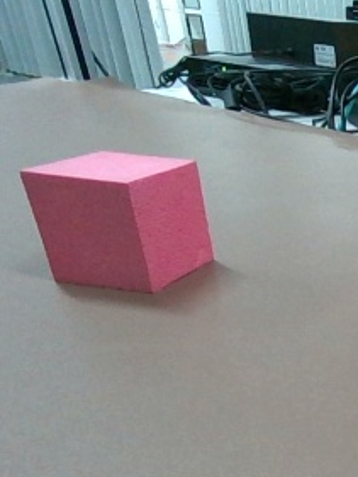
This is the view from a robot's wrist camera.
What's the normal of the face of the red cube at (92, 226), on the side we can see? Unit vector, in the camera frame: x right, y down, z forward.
(-0.56, 0.32, -0.77)
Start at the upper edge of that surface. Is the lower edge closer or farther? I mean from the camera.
Farther.
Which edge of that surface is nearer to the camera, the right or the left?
Right.
